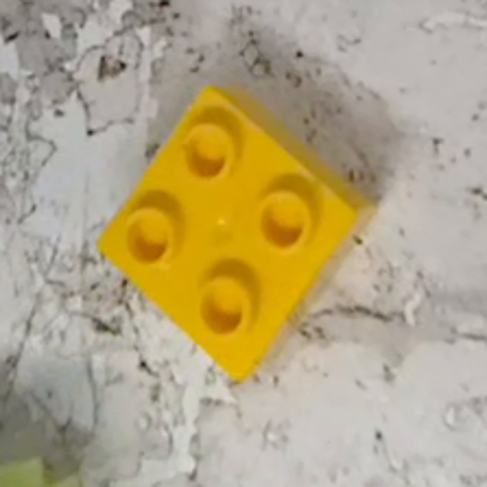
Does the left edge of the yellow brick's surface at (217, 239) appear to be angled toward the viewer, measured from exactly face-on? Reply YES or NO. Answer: NO
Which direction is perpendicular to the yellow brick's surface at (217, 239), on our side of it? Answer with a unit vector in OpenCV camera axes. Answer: x=-0.24, y=0.04, z=-0.97
